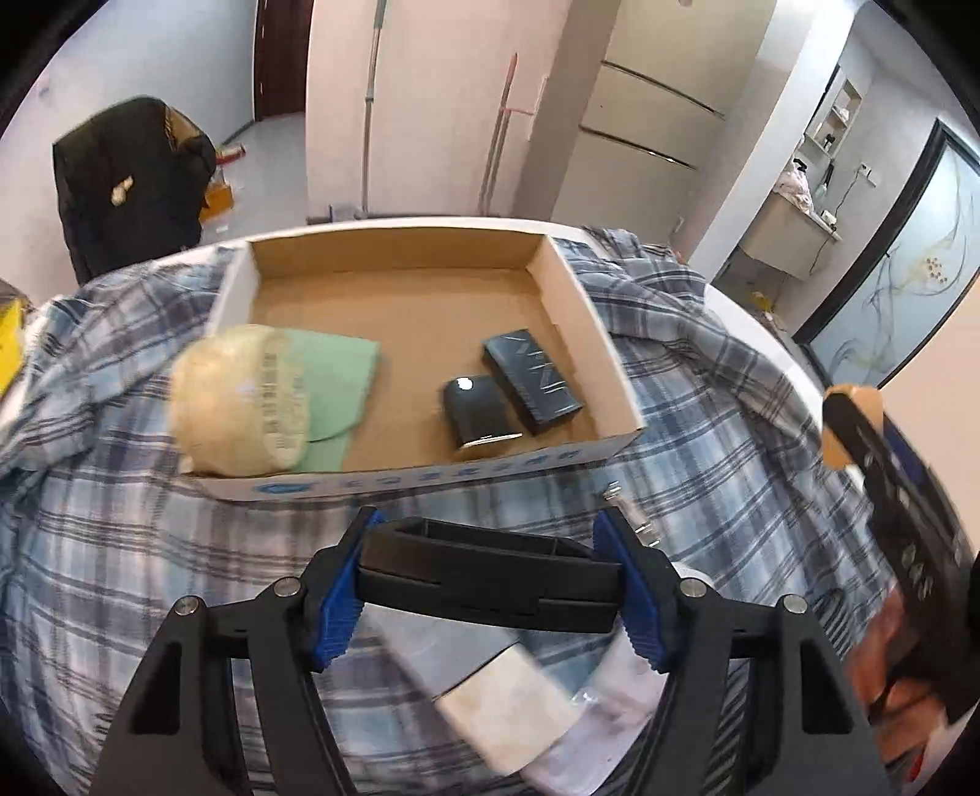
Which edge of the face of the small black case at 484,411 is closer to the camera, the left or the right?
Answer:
Left.
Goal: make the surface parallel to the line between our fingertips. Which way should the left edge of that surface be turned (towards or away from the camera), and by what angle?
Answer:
Turn it away from the camera by 9°.
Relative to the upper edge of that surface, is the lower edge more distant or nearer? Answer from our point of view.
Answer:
Nearer.
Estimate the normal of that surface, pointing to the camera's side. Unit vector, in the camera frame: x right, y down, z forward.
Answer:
x=0.17, y=-0.56, z=-0.81
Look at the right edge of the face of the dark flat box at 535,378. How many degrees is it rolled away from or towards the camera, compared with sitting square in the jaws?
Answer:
Away by 10°.
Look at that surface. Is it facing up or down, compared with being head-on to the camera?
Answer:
Up.
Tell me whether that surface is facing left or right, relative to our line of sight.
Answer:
Right.
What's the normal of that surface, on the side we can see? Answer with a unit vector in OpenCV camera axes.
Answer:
x=0.19, y=-0.55, z=-0.82
